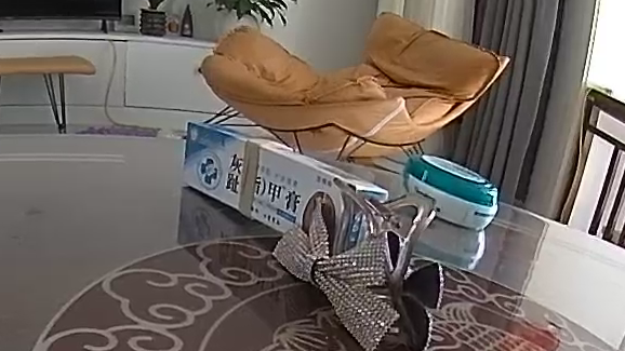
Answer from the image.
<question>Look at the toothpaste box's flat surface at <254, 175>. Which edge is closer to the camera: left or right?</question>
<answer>Right.</answer>
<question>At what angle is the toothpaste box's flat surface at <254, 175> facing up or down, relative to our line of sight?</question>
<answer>3 deg up.</answer>
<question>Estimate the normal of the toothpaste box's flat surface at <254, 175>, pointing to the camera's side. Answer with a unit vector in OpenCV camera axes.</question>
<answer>(-0.73, -0.05, -0.68)</answer>
